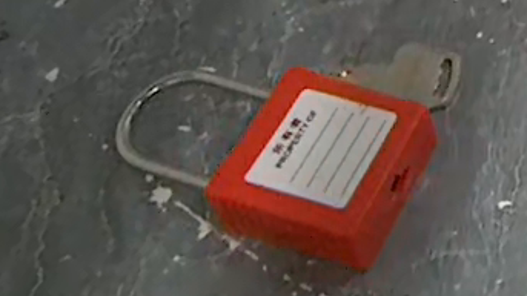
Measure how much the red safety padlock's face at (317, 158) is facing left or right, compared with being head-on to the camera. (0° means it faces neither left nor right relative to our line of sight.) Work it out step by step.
Normal (right, down, forward): x=-0.27, y=-0.49, z=-0.83
Result: Left by 16°.

